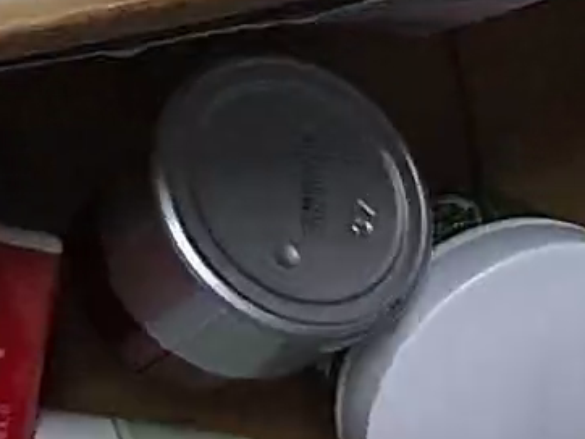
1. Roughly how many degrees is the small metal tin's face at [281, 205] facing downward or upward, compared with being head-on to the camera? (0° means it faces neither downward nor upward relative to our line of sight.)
4 deg upward.
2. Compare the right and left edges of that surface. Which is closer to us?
The left edge.
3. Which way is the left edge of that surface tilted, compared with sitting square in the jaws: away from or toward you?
Toward me.
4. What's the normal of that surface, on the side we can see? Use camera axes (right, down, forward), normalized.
(0.31, -0.05, -0.95)
